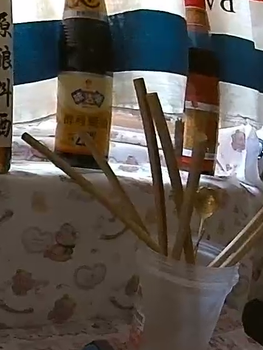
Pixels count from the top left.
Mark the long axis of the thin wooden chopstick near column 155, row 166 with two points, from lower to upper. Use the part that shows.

column 164, row 255 and column 137, row 77

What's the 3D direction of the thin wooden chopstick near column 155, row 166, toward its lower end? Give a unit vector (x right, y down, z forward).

(0.15, 0.90, 0.40)

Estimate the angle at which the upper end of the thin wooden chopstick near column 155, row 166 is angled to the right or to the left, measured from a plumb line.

left by 14°

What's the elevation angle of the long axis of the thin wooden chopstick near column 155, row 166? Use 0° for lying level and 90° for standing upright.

66°

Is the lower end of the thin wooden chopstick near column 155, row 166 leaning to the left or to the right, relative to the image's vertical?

right

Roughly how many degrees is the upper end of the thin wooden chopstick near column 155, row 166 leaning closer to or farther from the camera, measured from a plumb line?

closer by 20°

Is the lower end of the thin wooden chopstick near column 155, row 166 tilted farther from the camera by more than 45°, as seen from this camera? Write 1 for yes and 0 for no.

0

